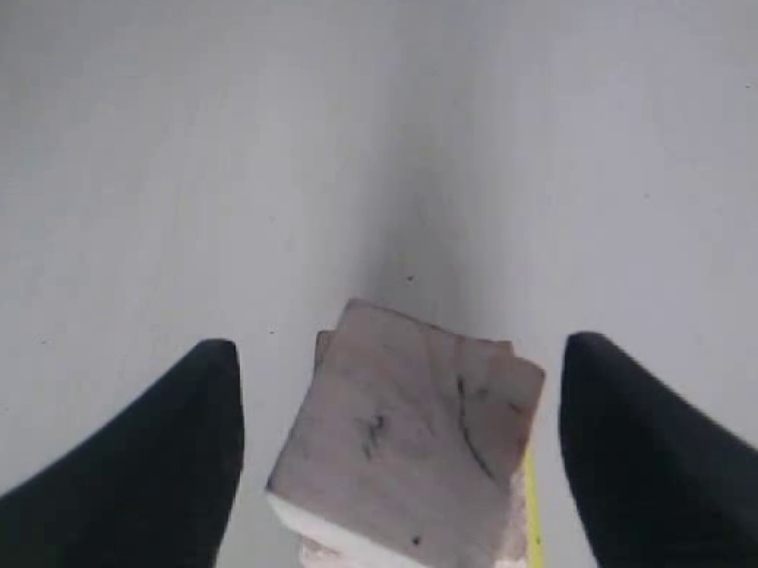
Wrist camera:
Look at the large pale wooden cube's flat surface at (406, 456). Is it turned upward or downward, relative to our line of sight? Up
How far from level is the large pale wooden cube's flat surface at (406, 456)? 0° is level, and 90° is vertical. 1 deg
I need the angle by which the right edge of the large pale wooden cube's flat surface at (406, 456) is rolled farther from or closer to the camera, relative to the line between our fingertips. 1 deg farther
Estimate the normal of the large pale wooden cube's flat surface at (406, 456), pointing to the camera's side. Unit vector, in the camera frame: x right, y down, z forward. [0.02, -0.41, -0.91]
